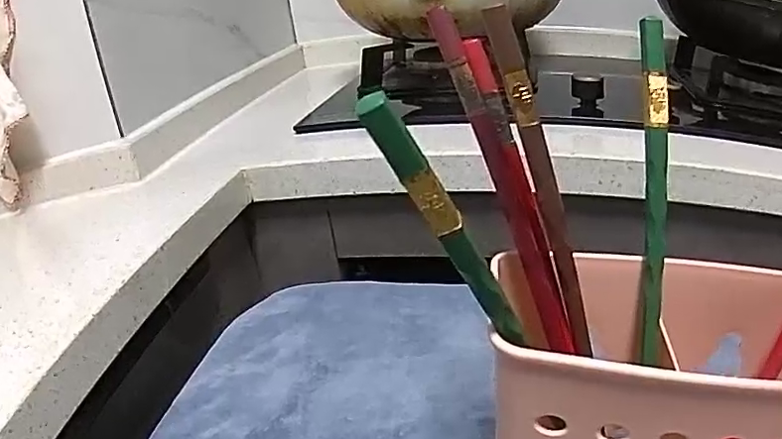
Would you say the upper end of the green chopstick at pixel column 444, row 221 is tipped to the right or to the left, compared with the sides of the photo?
to the left

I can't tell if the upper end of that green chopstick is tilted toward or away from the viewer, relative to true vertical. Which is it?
toward the viewer

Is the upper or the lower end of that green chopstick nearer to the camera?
the upper end

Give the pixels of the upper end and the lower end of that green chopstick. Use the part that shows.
column 364, row 96 and column 519, row 350

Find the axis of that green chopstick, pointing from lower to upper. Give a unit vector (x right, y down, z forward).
x=-0.48, y=-0.71, z=-0.52

